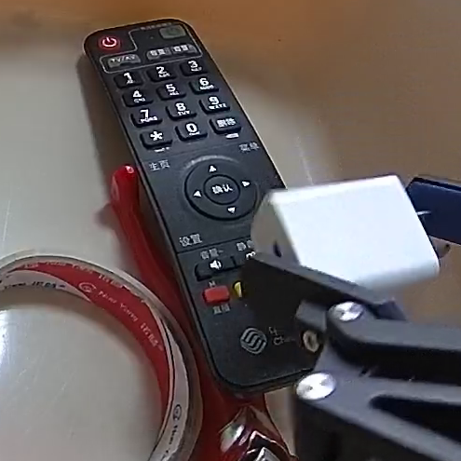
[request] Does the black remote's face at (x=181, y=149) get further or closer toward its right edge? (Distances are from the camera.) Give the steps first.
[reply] Normal (right, down, forward): x=0.18, y=-0.58, z=-0.79
Result: Further
